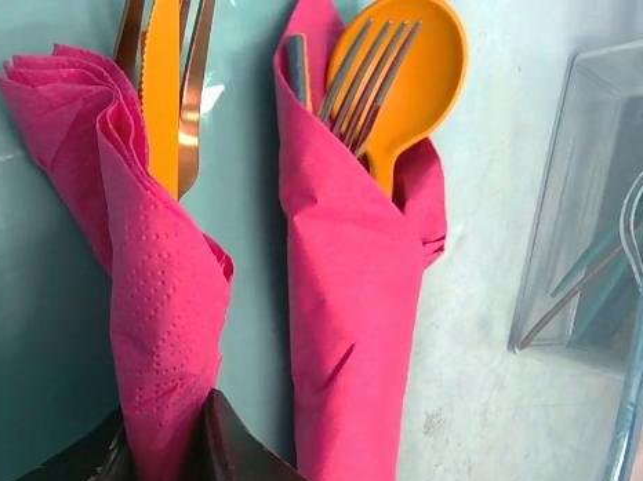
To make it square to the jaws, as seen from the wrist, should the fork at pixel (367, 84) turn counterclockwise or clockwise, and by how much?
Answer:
Turn it CCW by 30 degrees.
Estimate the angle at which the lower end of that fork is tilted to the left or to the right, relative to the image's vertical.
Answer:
Left by 27 degrees.
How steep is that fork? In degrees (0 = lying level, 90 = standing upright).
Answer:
14 degrees.
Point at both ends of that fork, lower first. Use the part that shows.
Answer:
(335, 147) and (402, 14)
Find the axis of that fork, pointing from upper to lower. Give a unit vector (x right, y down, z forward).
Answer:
(-0.45, 0.89, -0.02)
